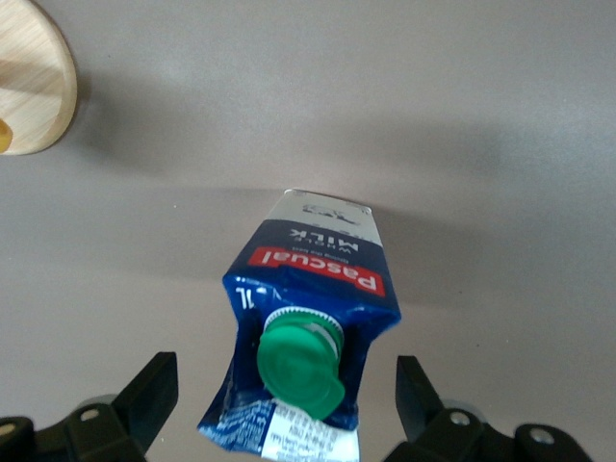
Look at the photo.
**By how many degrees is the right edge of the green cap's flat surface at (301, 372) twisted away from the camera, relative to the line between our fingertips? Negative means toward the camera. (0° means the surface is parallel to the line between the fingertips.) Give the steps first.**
Normal (right, down, forward): (-0.22, 0.11, -0.97)
Line between the fingertips: (1.00, -0.02, -0.01)
Result: -12

